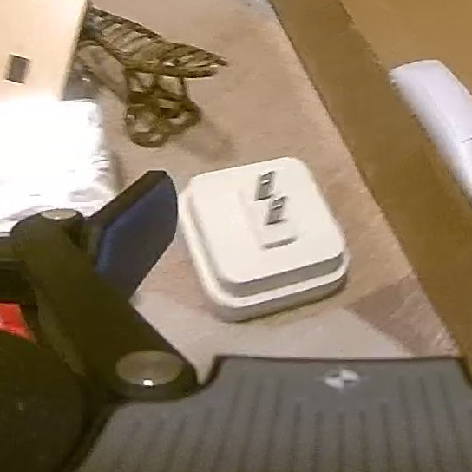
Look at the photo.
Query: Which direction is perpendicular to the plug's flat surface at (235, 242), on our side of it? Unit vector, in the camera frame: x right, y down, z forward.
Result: [0.09, -0.49, -0.87]
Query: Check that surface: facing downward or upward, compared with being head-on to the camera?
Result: Upward
